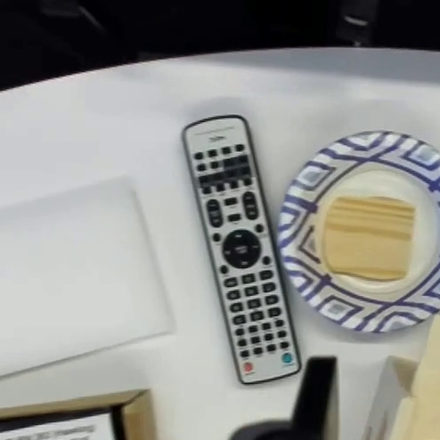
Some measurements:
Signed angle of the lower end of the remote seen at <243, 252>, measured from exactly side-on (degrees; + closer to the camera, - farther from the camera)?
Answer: 3
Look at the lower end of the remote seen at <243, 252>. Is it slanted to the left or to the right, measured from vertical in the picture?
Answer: right
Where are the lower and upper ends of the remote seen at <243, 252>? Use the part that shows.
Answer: <274, 379> and <210, 117>
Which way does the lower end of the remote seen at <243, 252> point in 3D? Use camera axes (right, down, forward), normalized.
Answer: [0.22, 0.97, -0.10]
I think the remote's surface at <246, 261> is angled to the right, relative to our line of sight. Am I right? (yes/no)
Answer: no
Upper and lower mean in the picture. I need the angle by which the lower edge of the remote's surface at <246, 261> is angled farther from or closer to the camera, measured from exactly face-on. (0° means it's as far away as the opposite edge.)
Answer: 0°
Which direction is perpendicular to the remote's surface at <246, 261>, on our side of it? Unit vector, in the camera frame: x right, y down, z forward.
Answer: [-0.19, -0.06, -0.98]
